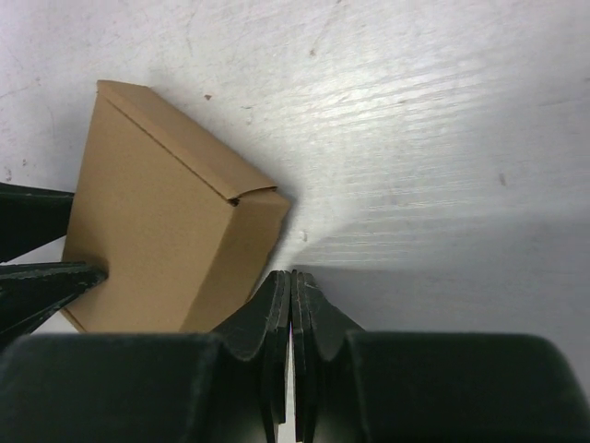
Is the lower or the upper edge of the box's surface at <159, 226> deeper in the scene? Lower
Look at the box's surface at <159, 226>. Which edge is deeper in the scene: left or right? Left
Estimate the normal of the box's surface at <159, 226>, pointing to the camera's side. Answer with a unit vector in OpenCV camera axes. [-0.51, 0.17, -0.85]
